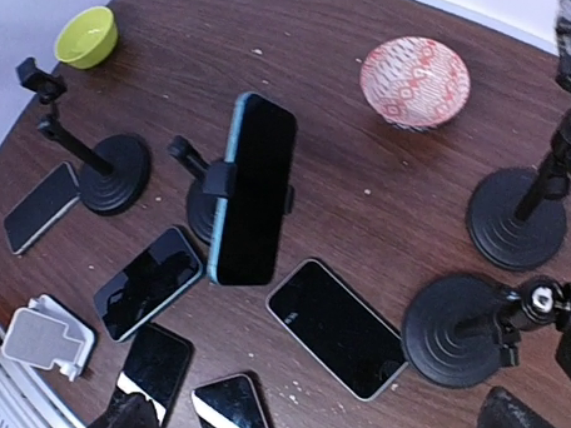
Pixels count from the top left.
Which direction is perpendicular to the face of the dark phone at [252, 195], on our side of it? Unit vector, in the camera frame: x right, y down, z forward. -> [0.80, 0.10, -0.60]
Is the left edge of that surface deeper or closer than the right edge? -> Closer.
